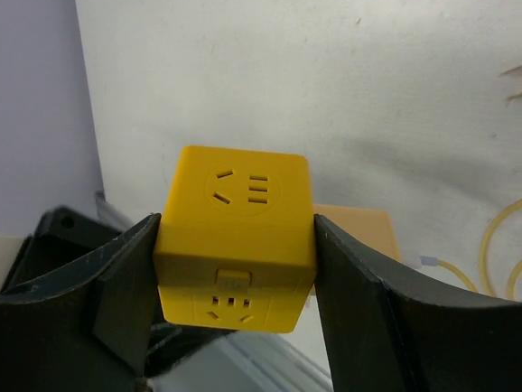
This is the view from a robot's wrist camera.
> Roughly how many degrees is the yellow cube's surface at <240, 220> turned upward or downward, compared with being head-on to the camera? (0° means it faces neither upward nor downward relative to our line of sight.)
up by 35 deg
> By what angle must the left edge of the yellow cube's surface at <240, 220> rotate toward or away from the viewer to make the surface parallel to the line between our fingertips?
turn it away from the viewer by 3 deg
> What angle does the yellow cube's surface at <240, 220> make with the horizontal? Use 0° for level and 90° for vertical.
75 deg
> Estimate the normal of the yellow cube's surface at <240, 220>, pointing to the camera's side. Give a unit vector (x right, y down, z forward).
x=0.10, y=-0.62, z=-0.78
